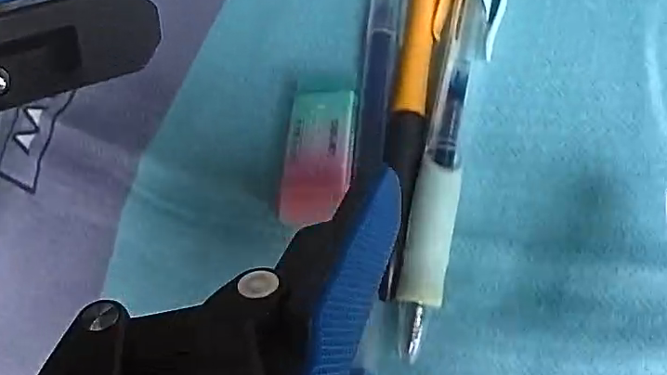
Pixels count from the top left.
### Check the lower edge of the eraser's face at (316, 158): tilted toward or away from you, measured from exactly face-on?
Toward

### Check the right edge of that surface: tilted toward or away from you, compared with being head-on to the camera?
Toward

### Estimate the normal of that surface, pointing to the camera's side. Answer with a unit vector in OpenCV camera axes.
[-0.39, -0.35, -0.85]

